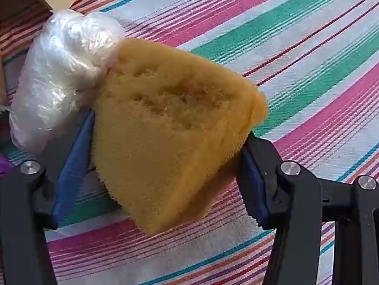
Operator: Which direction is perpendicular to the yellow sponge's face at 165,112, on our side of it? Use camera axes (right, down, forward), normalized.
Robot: x=-0.27, y=-0.15, z=-0.95
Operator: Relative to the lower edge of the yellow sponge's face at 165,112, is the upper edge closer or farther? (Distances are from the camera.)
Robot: Farther
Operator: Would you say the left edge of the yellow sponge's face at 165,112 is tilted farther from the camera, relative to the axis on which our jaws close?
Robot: Yep
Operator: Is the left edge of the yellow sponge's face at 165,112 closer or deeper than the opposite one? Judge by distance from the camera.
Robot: Deeper
